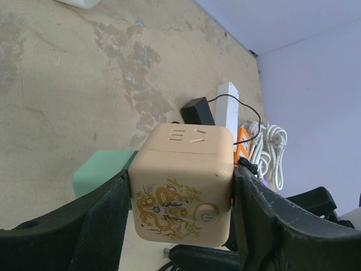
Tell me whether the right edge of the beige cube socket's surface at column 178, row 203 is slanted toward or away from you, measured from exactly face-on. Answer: Toward me.
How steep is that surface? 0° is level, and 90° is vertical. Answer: 70 degrees.
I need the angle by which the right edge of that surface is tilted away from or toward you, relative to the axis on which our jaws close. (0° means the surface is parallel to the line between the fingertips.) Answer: Toward me by 5 degrees.
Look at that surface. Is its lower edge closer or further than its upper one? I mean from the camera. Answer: Further.
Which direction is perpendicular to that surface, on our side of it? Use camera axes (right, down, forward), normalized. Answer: (-0.14, 0.44, -0.89)
